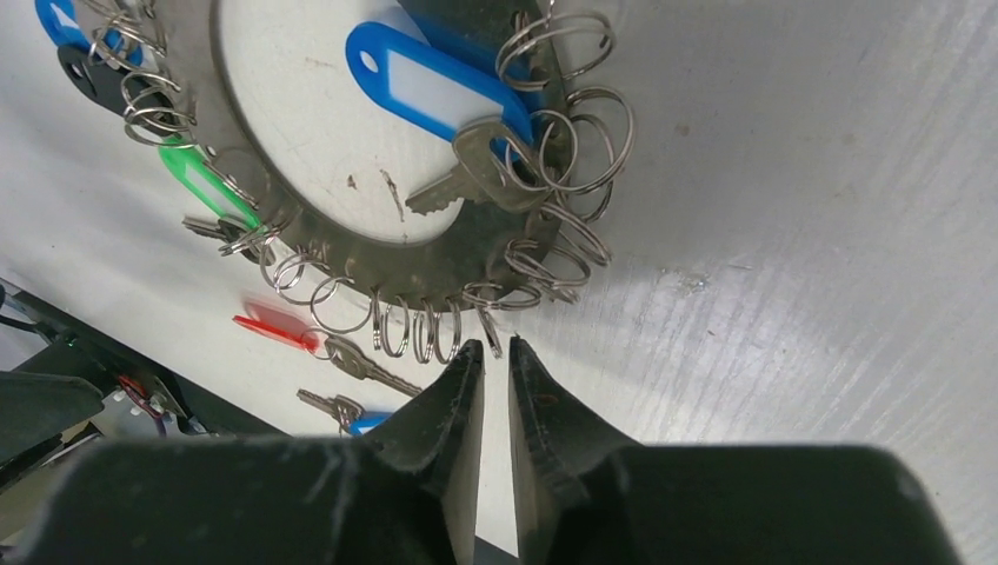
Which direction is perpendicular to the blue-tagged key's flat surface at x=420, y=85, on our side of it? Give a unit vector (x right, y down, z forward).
(-0.43, 0.61, -0.66)
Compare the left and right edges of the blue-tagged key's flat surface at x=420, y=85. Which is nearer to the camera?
Right.
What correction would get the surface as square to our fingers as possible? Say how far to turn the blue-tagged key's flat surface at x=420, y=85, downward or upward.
Turn it 8° down.
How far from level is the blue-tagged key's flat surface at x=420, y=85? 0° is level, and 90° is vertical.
1°.
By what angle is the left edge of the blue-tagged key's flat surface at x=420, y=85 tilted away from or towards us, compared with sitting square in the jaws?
26° away.
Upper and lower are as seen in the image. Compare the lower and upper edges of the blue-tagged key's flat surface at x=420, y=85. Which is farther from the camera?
Lower.
